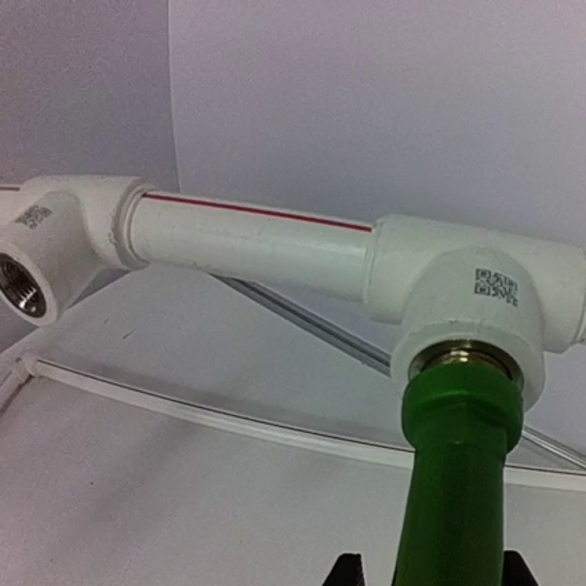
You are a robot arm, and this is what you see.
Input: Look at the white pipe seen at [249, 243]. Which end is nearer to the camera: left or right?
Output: The right end
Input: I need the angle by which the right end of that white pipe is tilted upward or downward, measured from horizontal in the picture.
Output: 10 degrees downward
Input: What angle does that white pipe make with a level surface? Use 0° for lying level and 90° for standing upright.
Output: 2 degrees
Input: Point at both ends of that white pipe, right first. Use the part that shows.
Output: [367, 266] and [130, 222]
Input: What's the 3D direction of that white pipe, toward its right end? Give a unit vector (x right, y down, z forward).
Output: x=0.94, y=0.20, z=-0.28
